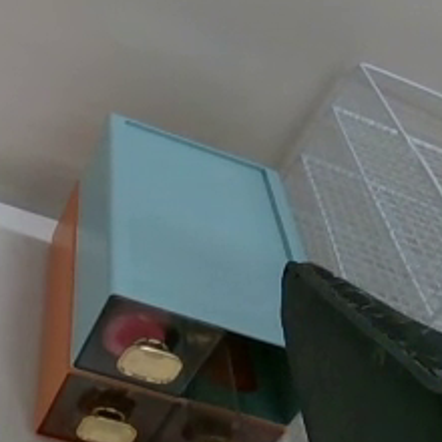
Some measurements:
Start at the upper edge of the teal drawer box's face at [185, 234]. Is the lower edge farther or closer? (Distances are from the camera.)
Closer
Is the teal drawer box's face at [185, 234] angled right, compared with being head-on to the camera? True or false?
True
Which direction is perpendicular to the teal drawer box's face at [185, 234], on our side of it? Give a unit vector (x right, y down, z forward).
[0.46, -0.74, -0.49]
